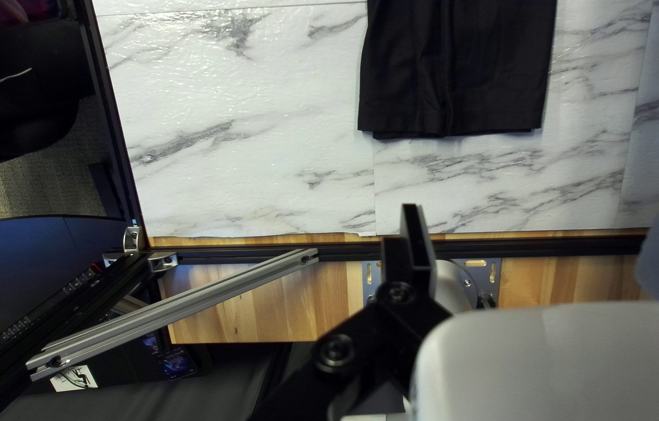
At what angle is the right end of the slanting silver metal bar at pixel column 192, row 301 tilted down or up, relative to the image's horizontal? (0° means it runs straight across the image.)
Up by 22°.

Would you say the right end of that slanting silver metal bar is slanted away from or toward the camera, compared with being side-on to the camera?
Away from the camera.

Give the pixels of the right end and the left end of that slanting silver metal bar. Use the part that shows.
column 317, row 250 and column 27, row 368

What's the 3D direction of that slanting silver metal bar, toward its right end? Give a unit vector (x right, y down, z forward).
(0.82, -0.29, 0.50)

